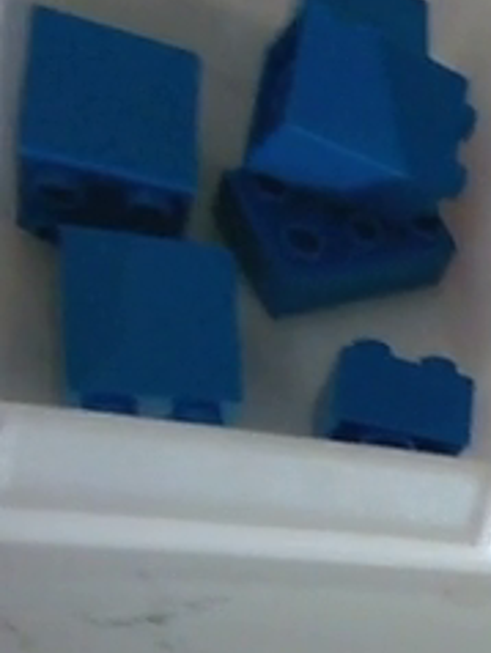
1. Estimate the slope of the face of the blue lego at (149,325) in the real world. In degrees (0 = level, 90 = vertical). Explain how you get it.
Normal (right, down, forward): (0.15, -0.45, -0.88)
Up: (0.16, -0.48, -0.86)
Result: 2 degrees
